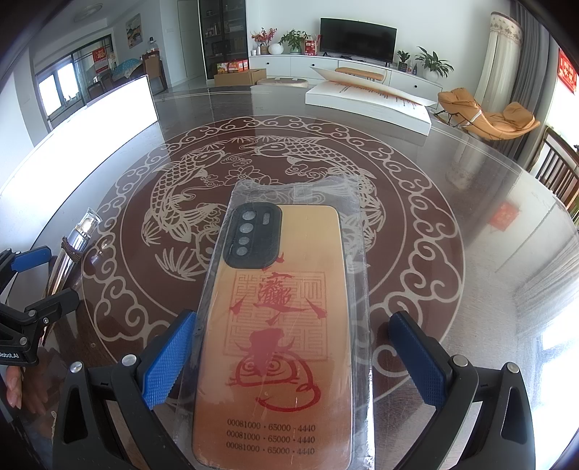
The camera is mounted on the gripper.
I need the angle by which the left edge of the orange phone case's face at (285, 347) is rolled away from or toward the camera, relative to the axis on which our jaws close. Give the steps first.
Normal (right, down, forward): x=-0.02, y=-0.68, z=-0.73
Line between the fingertips: x=1.00, y=0.00, z=-0.01
Result: Away by 1°

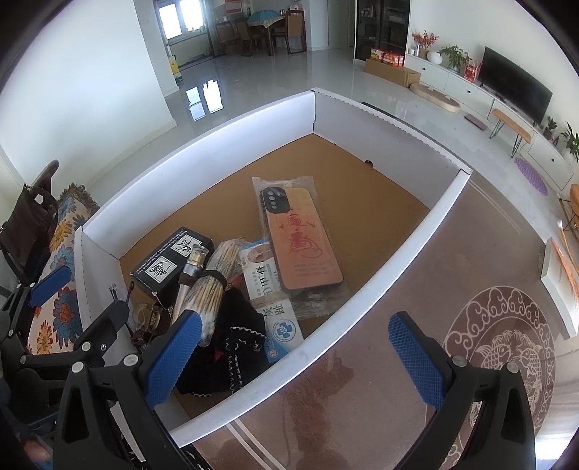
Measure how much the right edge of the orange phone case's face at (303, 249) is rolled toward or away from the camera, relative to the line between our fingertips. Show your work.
Normal (right, down, forward): x=0.12, y=-0.59, z=-0.80
Line between the fingertips: x=1.00, y=0.00, z=-0.01
Result: Away by 7°

